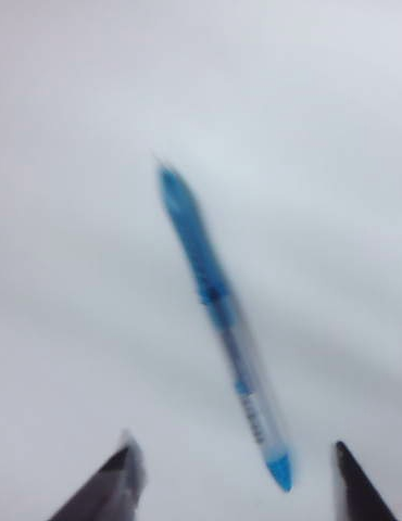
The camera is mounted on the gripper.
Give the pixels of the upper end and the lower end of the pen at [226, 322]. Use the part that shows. [167, 163] and [288, 490]
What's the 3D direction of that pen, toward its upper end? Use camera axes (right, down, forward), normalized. x=-0.34, y=-0.92, z=-0.18
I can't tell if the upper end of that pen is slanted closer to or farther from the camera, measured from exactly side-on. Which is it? Closer
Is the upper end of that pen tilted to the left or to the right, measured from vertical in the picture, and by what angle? 20° left
